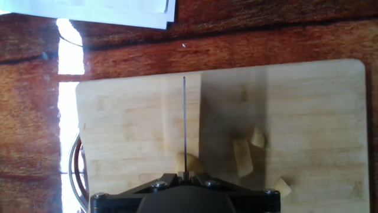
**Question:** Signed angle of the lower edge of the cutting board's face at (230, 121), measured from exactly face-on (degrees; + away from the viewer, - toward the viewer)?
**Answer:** 8

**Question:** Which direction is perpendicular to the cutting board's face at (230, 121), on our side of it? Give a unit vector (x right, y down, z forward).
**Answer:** x=-0.12, y=0.09, z=-0.99

